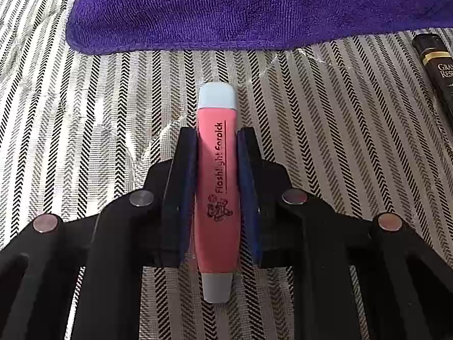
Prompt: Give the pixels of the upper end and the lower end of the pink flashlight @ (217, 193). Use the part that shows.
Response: (216, 82) and (218, 303)

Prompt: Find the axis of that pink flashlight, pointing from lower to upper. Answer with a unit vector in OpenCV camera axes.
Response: x=-0.02, y=-0.98, z=0.21

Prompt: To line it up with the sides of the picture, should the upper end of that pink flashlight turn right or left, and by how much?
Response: Turn it 1° right

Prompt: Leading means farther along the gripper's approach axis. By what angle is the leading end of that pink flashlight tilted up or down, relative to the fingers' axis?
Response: 42° up

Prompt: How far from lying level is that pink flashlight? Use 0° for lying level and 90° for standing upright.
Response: 7°

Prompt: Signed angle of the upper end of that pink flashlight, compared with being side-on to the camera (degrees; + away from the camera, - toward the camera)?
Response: 9

